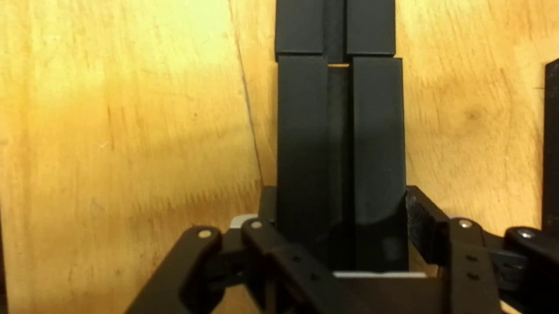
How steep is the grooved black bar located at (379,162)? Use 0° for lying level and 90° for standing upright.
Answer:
0 degrees.
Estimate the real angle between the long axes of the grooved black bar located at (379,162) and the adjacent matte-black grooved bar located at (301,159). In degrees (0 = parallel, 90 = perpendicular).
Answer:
1 degree.
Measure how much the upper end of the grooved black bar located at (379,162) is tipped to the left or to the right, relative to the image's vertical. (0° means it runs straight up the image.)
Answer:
To the left by 3 degrees.
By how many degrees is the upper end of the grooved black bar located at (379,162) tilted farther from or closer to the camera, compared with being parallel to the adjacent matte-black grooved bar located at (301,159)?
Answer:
0 degrees.
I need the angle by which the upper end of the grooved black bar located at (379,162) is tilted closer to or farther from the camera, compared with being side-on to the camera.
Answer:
Farther from the camera by 7 degrees.
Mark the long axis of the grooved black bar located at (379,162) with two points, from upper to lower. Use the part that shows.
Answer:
(374,54) and (384,271)
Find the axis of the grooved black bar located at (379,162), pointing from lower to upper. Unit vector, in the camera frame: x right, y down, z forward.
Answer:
x=-0.01, y=-0.99, z=0.13
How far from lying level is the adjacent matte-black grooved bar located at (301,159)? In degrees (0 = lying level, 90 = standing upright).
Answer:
0 degrees.
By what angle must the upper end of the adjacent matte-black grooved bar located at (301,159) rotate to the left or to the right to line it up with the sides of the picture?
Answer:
Turn it to the right by 2 degrees.
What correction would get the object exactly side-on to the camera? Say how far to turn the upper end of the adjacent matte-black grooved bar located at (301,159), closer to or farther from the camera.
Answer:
Turn it closer to the camera by 8 degrees.
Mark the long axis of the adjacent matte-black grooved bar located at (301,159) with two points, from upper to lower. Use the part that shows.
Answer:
(298,54) and (304,263)
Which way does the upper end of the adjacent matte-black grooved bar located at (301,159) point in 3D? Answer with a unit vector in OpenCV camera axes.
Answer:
x=-0.02, y=-0.99, z=0.13
